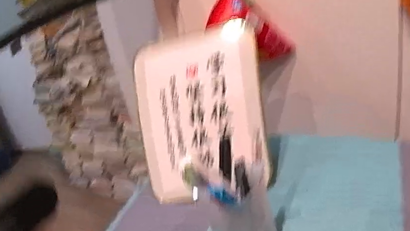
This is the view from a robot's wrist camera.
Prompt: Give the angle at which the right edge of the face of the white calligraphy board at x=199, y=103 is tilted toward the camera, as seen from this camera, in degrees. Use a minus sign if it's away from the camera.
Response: 20

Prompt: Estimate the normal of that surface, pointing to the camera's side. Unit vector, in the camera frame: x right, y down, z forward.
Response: [-0.32, 0.03, -0.95]

